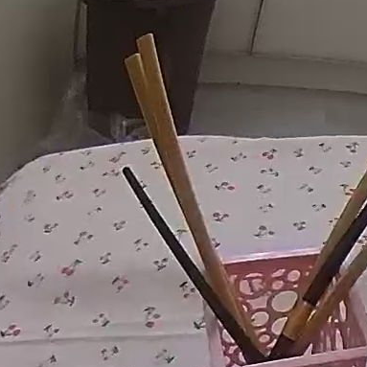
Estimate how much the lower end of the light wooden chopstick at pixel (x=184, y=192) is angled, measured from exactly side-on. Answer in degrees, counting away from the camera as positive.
5
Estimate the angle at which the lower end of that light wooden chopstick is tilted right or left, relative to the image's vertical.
20 deg right
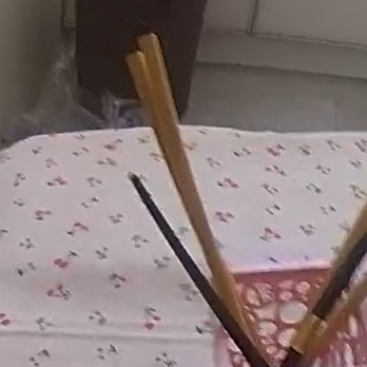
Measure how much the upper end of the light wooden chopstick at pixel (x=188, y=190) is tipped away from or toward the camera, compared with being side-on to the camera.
7 deg toward
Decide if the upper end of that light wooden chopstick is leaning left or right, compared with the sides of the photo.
Left
